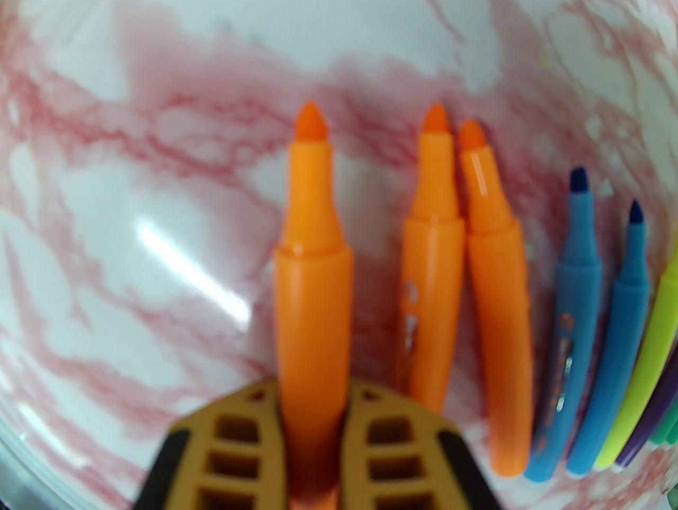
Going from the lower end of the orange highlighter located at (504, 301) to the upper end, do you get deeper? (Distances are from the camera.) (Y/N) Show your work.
Ends: upper (464, 121); lower (507, 477)
Axis, lower to upper (right, down, forward): x=-0.28, y=-0.94, z=-0.20
Result: N
